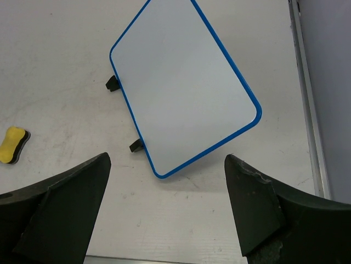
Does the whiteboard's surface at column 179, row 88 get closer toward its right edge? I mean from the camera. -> Yes.
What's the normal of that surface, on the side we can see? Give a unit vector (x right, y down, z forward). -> (-0.60, -0.02, -0.80)
